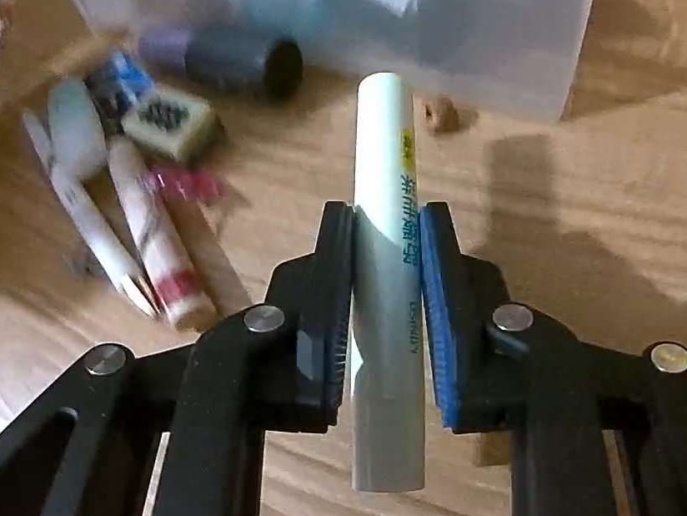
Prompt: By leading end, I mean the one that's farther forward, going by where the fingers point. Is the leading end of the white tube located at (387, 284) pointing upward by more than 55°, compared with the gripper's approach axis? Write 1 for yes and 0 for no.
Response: 0

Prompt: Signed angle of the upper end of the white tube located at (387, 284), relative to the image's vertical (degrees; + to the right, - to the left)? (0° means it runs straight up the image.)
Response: -1

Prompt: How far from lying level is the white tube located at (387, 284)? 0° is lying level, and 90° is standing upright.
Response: 10°

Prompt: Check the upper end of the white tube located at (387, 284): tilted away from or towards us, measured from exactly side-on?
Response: away

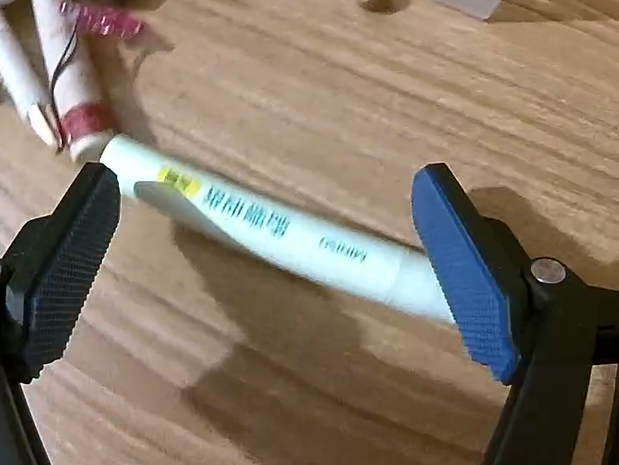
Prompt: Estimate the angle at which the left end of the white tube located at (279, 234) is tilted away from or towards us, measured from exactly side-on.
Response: 5° away

